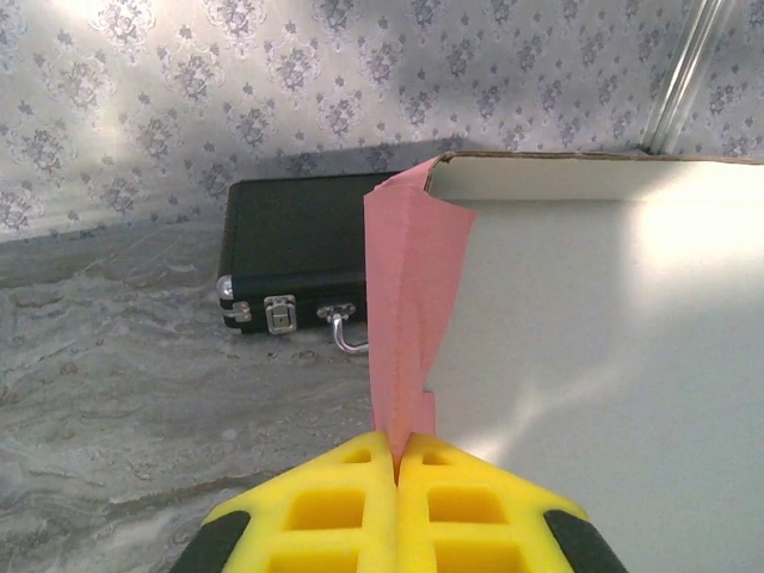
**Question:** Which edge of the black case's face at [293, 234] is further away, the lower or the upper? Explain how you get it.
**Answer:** Normal (right, down, forward): x=0.03, y=-0.77, z=-0.64
Result: the upper edge

